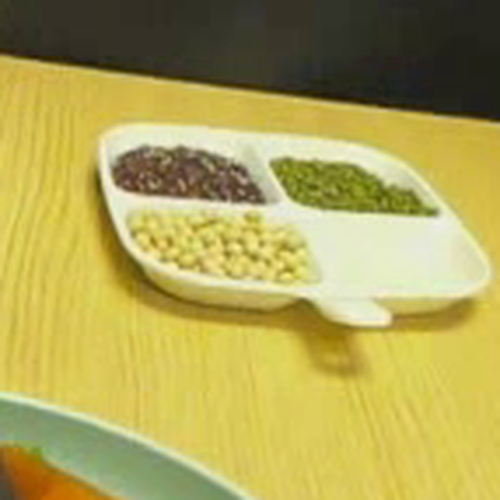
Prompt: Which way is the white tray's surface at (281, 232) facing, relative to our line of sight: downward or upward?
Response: up

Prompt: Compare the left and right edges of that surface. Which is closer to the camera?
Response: left

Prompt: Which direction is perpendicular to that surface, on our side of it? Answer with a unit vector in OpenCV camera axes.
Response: (0.23, -0.85, -0.47)

